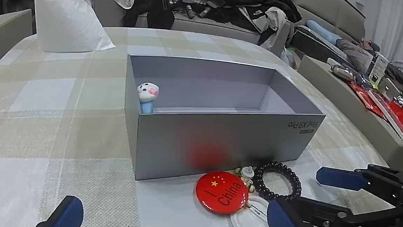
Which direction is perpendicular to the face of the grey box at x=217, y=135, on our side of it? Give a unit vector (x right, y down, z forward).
[0.34, 0.59, -0.73]
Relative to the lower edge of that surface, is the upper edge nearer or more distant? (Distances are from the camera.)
nearer
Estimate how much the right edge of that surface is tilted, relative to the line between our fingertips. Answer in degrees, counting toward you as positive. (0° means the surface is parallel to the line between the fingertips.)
-14
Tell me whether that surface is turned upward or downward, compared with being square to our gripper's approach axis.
down
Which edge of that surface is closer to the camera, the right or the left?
left
